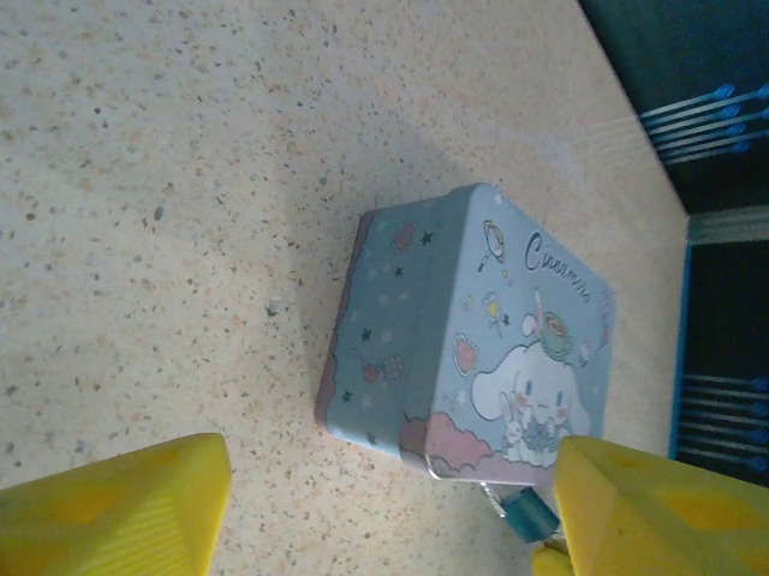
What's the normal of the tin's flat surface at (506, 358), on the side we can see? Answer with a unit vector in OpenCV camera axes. [0.69, -0.02, -0.72]
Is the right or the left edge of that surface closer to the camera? The left edge
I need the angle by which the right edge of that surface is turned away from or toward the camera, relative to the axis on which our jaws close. Away from the camera by 45°
